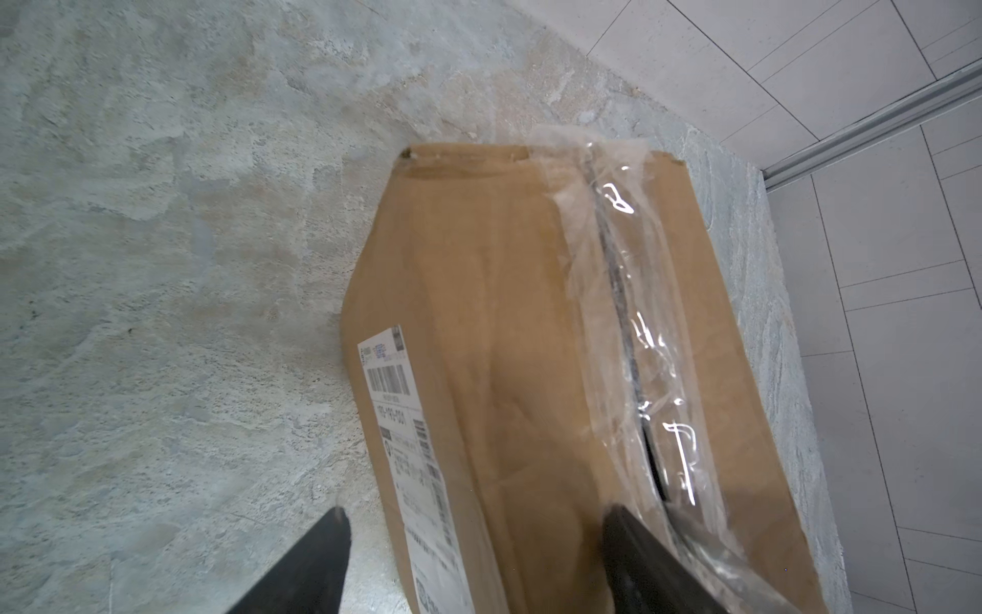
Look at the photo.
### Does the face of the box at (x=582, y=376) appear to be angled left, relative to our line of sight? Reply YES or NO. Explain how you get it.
Normal (right, down, forward): [0.43, -0.26, -0.86]
Result: NO

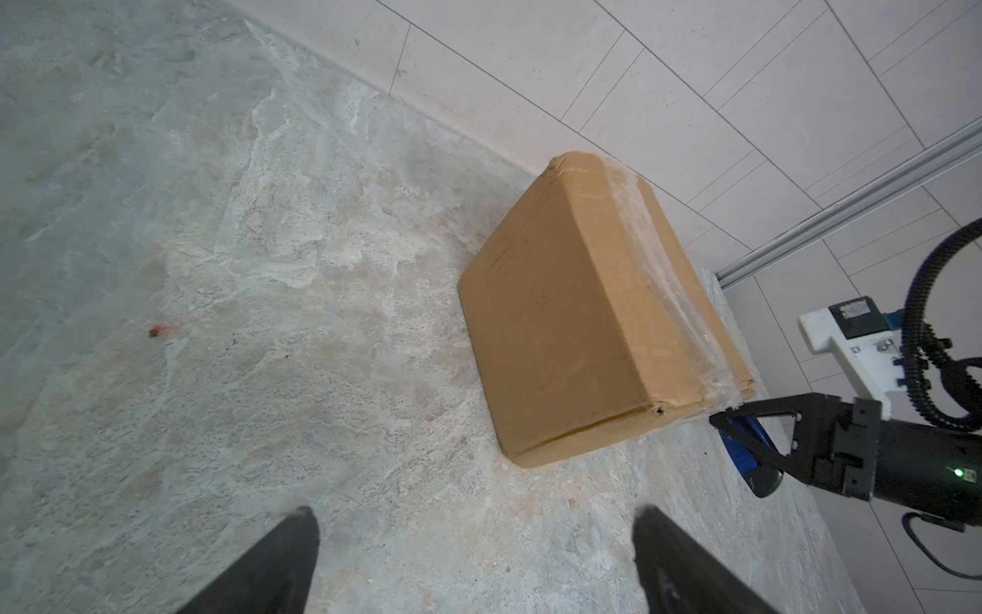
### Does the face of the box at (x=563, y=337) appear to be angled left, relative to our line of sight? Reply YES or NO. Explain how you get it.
Normal (right, down, forward): [-0.83, -0.02, -0.55]
Result: YES

